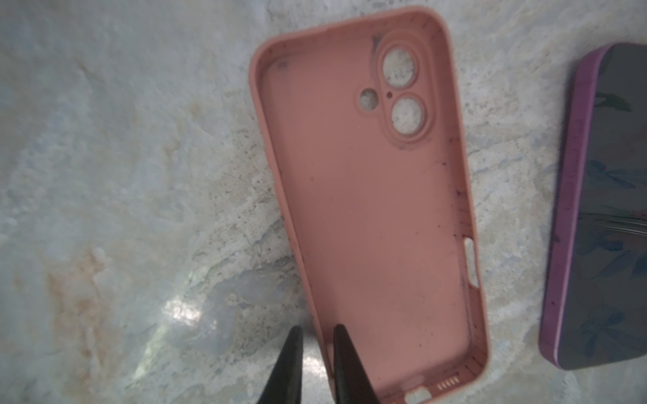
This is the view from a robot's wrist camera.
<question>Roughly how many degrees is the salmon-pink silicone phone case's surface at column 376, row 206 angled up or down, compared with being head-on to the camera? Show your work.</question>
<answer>Normal (right, down, forward): [0.17, 0.10, -0.98]
Result: Down by 7°.</answer>
